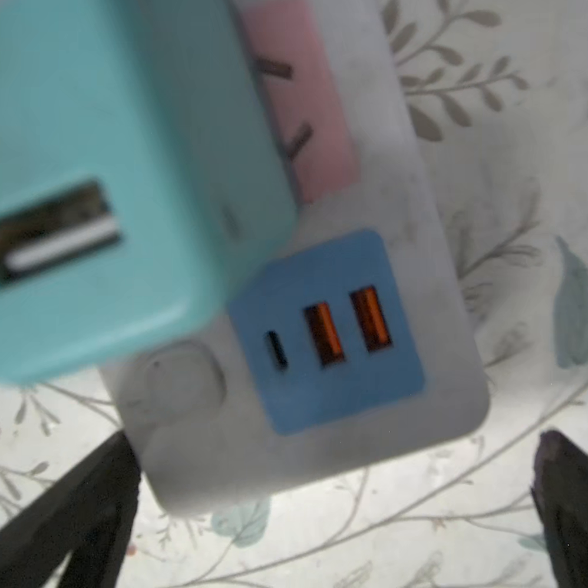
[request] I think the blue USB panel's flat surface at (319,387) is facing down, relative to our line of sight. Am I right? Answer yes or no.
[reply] Yes.
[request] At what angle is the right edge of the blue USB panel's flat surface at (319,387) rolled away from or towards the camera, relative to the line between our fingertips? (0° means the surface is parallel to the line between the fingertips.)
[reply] 2 deg towards the camera.
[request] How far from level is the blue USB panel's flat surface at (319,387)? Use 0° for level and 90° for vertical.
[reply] 2 deg.
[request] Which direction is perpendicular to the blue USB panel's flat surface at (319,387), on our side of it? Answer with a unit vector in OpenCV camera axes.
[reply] x=-0.14, y=0.30, z=-0.94
